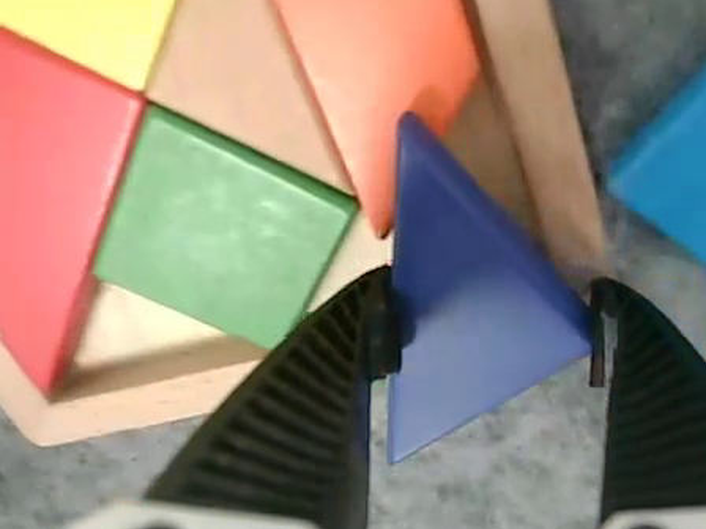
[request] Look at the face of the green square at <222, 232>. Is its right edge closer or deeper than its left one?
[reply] closer
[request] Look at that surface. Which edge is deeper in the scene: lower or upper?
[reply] the lower edge
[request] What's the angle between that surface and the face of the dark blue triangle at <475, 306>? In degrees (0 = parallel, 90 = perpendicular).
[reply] 4 degrees
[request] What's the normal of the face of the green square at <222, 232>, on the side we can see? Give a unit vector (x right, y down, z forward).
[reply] (-0.21, 0.55, -0.81)
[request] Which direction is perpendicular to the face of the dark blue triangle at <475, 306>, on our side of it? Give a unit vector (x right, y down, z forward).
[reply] (-0.27, 0.52, -0.81)
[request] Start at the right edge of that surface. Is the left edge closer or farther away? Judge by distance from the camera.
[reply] farther away
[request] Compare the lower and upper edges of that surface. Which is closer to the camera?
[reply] the upper edge
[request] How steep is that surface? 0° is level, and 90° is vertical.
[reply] 4 degrees
